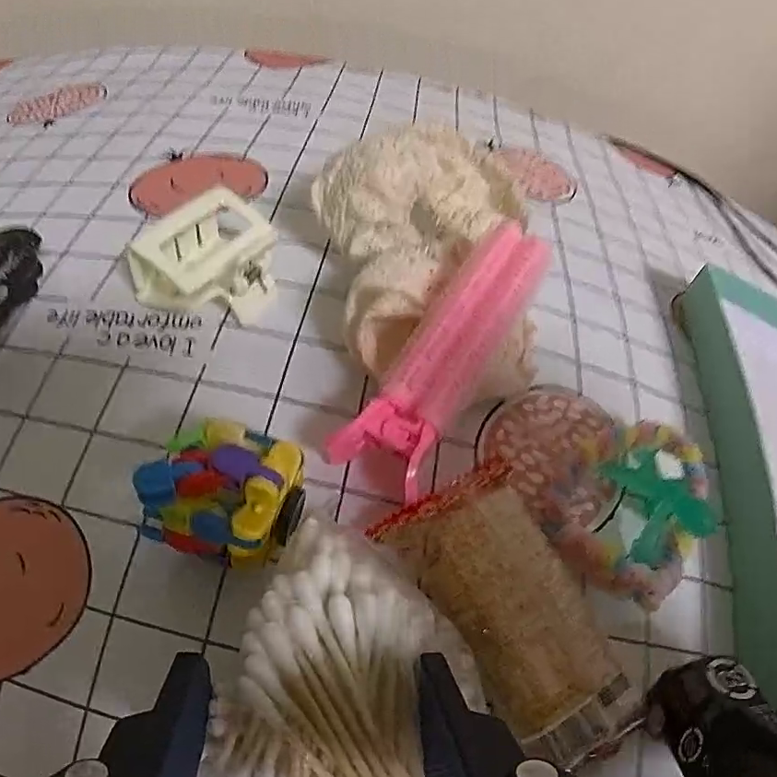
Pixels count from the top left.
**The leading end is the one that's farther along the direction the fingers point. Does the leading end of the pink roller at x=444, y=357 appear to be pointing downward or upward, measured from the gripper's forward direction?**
up

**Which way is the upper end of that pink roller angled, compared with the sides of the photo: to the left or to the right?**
right

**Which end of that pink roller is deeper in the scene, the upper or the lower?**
upper

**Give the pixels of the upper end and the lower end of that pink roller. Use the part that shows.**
x=530, y=233 and x=357, y=481

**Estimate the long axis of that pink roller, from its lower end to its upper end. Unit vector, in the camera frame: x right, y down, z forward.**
x=0.55, y=-0.77, z=0.32

